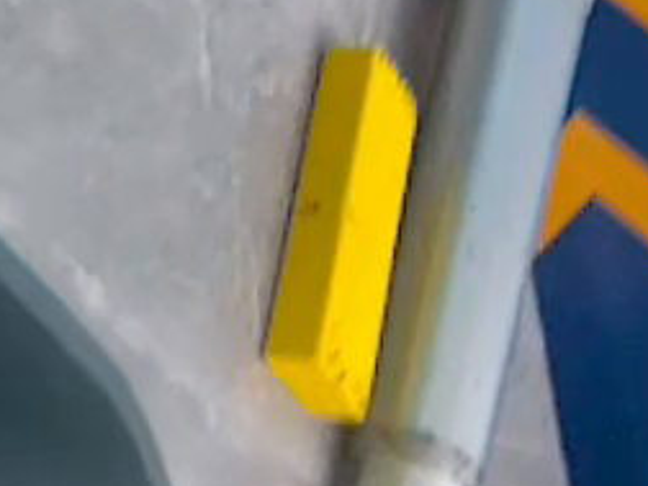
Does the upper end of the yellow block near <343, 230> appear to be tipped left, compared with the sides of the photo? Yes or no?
no
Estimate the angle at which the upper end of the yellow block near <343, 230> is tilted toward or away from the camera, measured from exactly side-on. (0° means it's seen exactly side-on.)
away from the camera by 25 deg
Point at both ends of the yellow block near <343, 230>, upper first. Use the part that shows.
<373, 48> and <311, 414>
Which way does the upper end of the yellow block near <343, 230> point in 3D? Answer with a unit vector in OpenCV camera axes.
(0.18, -0.89, 0.41)
